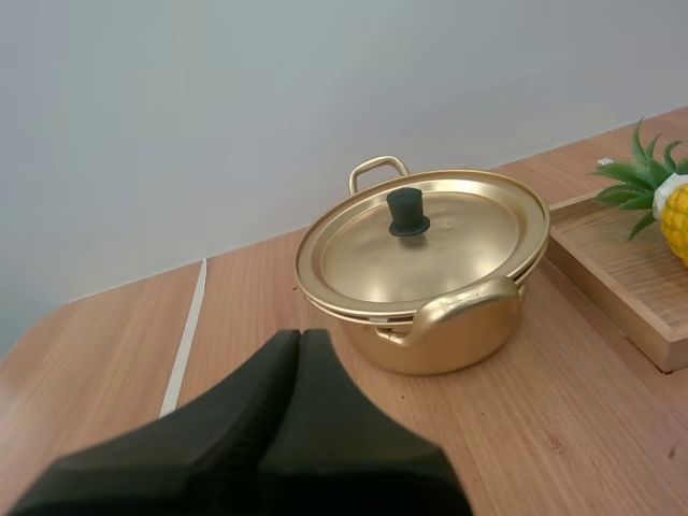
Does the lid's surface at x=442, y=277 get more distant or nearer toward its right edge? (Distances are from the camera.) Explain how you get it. Normal (right, down, forward): (-0.31, -0.80, -0.52)
Result: Nearer
